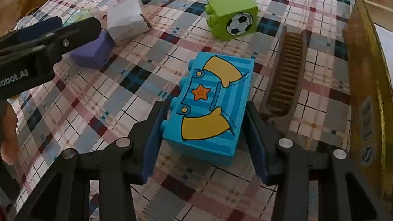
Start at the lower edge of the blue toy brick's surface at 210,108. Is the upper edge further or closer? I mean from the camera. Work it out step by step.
Normal (right, down, forward): (-0.12, -0.44, -0.89)
Result: further

